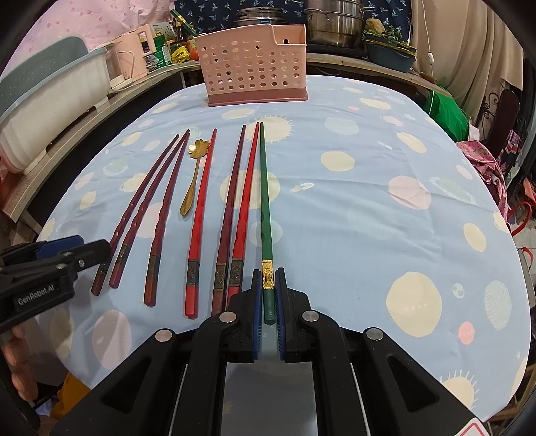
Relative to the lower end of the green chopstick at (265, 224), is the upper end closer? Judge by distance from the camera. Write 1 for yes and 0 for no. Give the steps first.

Ends: upper (261, 122); lower (270, 325)
Axis, lower to upper (right, down, forward): x=-0.04, y=-0.75, z=0.66
Result: 0

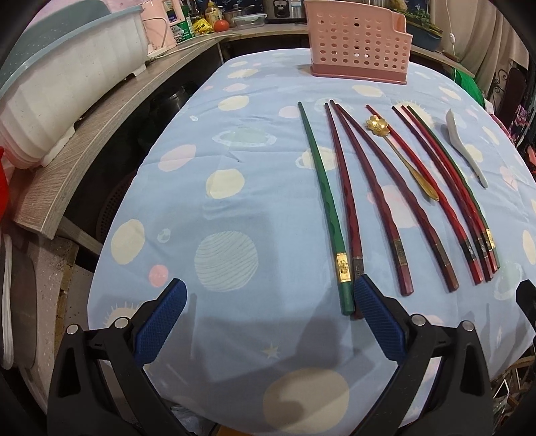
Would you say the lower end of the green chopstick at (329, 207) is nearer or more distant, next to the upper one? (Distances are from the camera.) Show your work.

Ends: lower (348, 315); upper (299, 102)
Axis, upper to lower (right, down, forward): x=0.03, y=0.85, z=-0.53
Result: Nearer

